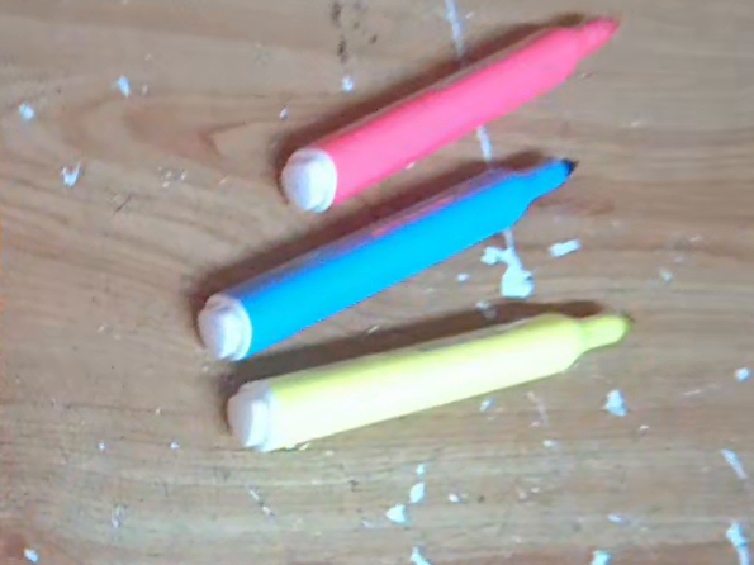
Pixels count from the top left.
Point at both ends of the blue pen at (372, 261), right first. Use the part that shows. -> (573, 164) and (203, 344)
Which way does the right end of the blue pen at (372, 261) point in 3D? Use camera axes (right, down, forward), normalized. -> [0.67, -0.31, 0.67]
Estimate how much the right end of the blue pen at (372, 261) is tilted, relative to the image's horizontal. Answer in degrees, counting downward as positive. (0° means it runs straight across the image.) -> -26
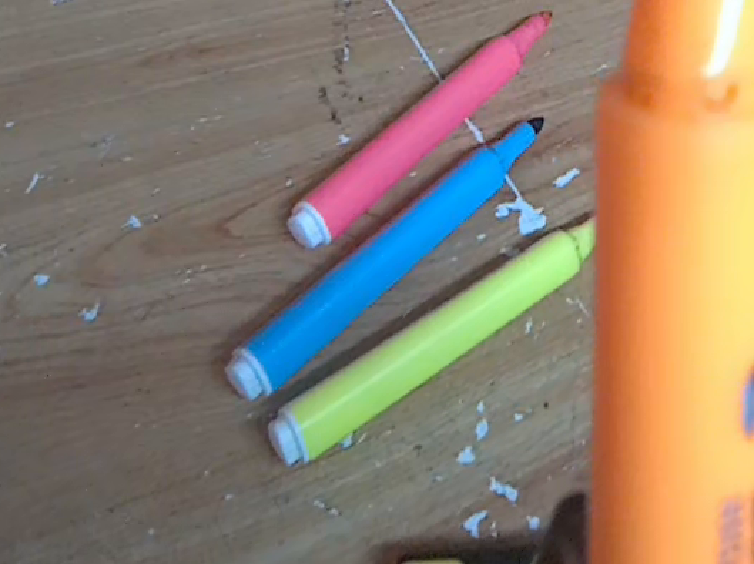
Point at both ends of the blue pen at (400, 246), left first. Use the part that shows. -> (237, 390) and (543, 119)
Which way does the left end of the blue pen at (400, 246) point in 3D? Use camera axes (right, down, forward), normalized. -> [-0.72, 0.60, -0.34]
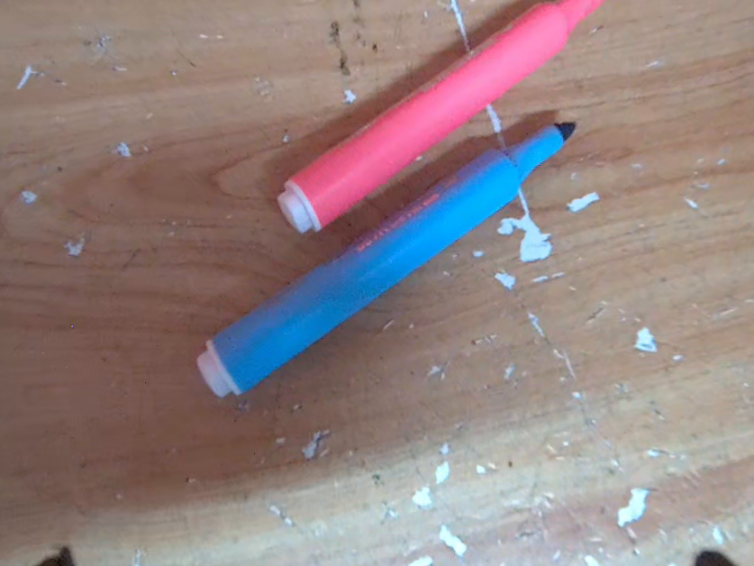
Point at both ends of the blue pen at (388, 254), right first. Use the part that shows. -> (573, 124) and (205, 382)
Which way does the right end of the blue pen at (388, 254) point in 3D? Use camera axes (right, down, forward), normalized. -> [0.82, -0.54, 0.20]
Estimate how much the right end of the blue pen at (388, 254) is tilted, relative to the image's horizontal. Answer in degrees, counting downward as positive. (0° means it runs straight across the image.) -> -35
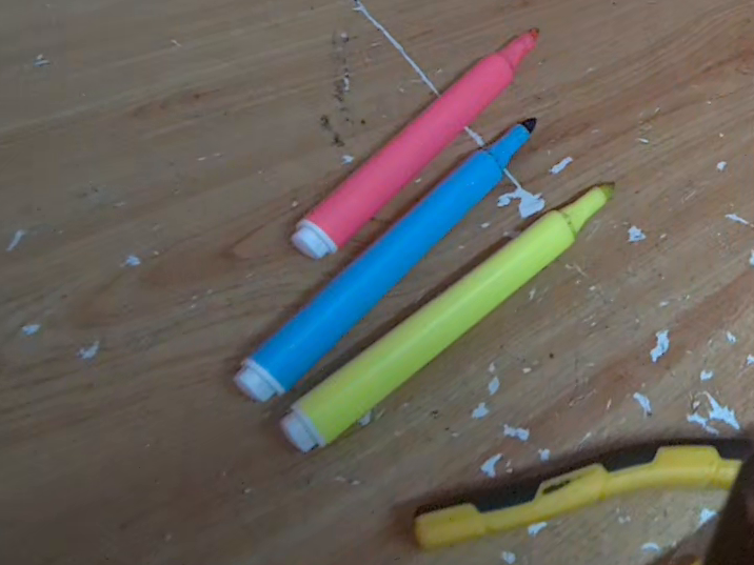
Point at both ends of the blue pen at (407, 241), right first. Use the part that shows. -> (535, 120) and (246, 393)
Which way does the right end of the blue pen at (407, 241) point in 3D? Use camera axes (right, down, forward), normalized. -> [0.68, -0.69, 0.25]
